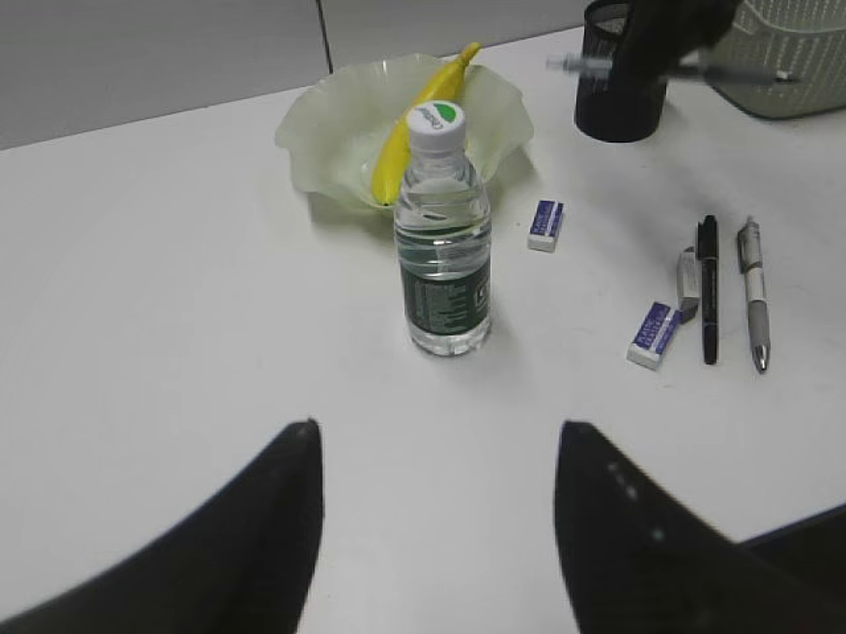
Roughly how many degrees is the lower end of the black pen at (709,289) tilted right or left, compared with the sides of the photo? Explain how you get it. Ends: lower (711,363); upper (707,215)
Result: Right by 2 degrees
